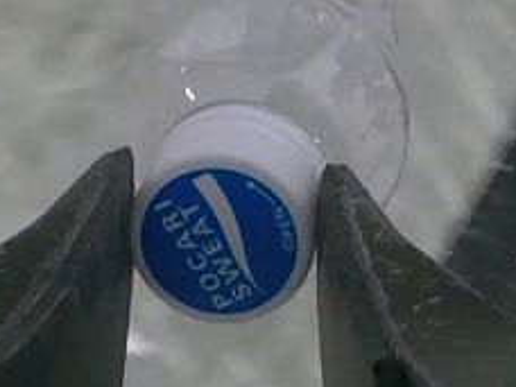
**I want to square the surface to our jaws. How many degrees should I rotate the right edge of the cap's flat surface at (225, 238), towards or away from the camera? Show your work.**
Normal (right, down, forward): (-0.06, 0.32, -0.94)
Line between the fingertips: (1.00, 0.01, -0.02)
Result: turn it 2 degrees away from the camera

